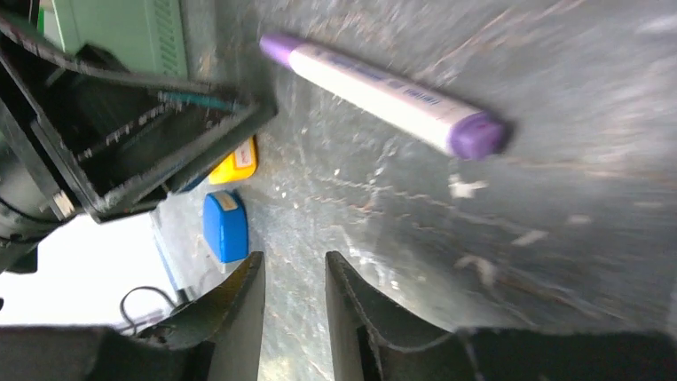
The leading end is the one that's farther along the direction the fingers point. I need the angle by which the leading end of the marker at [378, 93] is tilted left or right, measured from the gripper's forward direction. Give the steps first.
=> Ends: left [261, 37]; right [498, 150]
Axis, right to left (right, down, forward): (-0.54, -0.48, 0.70)
Fingers: (-0.07, -0.73, 0.68)
Result: 28 deg left.
